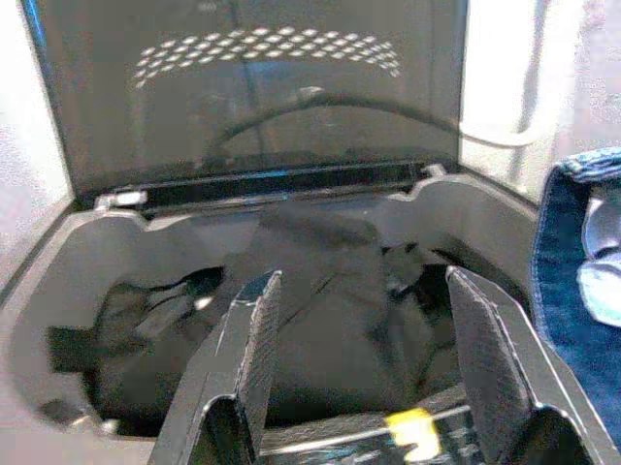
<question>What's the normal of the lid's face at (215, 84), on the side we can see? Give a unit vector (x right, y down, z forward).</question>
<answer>x=0.25, y=0.43, z=-0.87</answer>
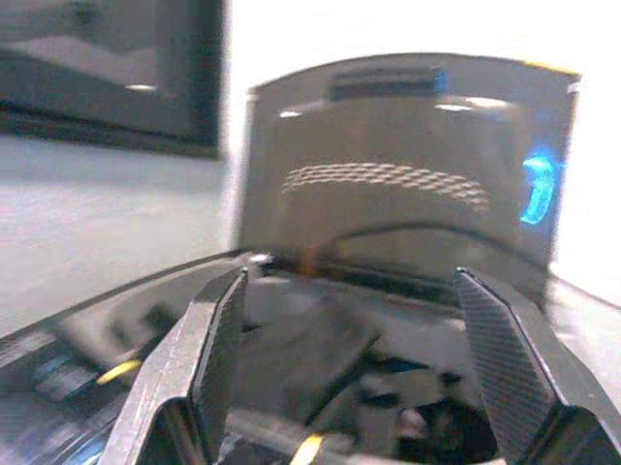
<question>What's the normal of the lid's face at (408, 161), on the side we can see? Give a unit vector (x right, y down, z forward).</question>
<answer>x=-0.46, y=0.06, z=-0.89</answer>
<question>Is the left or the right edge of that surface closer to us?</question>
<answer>right</answer>
